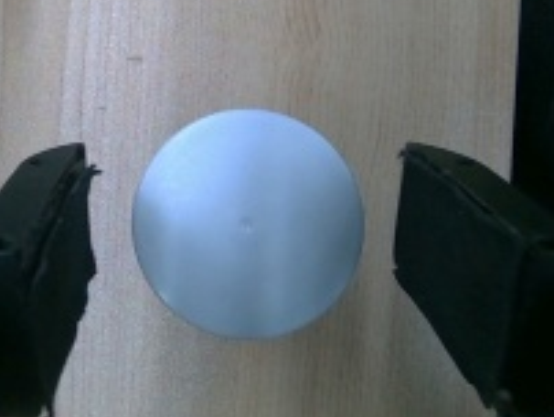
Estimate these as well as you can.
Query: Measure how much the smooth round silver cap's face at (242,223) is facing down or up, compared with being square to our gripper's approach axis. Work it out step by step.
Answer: Normal (right, down, forward): x=0.08, y=0.04, z=-1.00
Fingers: x=-0.15, y=-0.39, z=0.91
Result: 20 deg up
